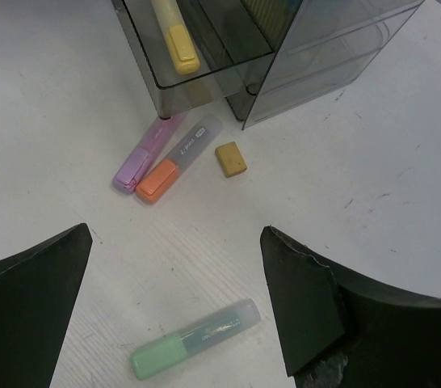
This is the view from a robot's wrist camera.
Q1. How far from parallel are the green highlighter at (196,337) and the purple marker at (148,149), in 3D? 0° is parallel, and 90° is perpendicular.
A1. 37°

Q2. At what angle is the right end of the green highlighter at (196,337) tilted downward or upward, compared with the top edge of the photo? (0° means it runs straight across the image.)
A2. 26° up

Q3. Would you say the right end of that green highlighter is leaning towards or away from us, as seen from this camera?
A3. Away

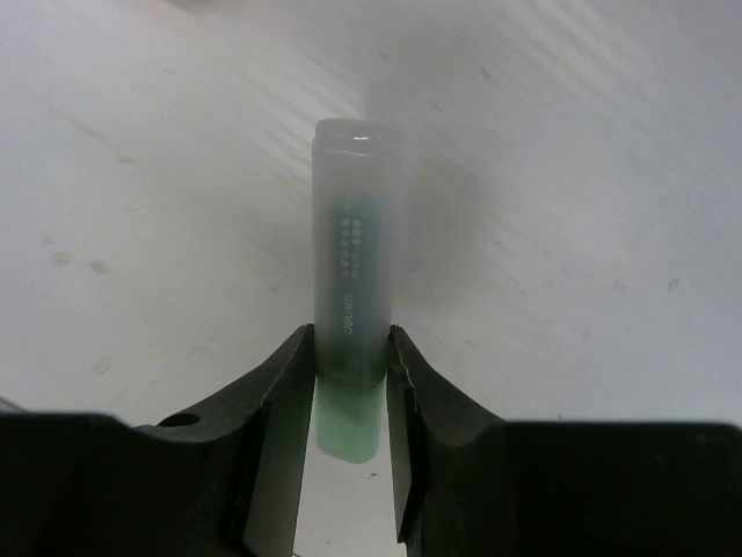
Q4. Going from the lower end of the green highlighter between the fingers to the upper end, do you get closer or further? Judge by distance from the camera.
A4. Closer

